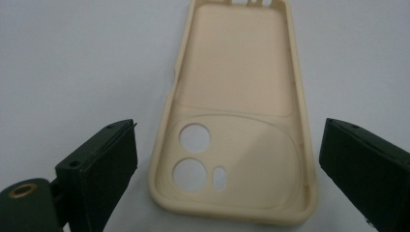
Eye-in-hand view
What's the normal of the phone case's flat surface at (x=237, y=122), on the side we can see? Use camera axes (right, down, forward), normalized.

[0.02, -0.48, -0.88]

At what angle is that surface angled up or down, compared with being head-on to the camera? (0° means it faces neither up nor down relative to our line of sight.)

Up by 27°

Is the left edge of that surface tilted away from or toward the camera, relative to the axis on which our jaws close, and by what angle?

Toward by 1°

